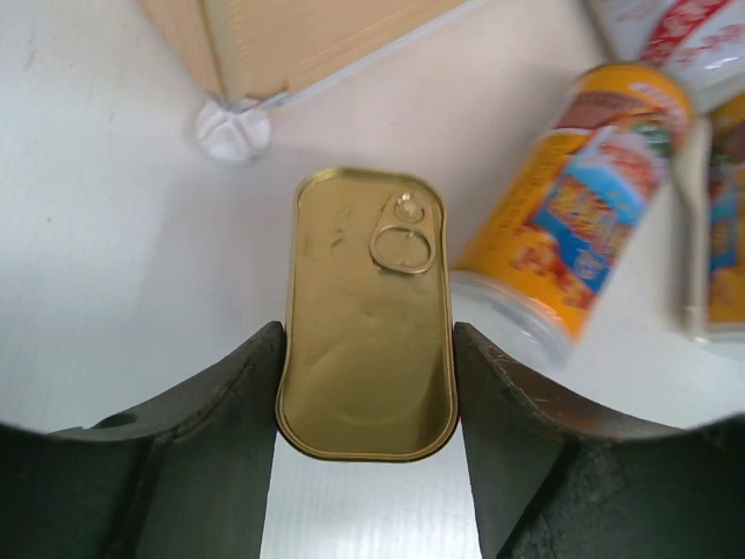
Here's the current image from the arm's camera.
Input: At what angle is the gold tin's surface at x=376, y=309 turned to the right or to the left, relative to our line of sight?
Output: 6° to the right
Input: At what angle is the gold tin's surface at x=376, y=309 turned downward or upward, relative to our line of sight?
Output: 15° upward
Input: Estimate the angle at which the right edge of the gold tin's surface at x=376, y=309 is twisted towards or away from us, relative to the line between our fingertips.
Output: 6° away from us
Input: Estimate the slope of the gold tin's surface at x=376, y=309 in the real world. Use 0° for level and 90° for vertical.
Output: 10°
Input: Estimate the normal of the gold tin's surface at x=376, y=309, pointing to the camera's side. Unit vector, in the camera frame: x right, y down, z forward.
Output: (0.09, -0.33, -0.94)
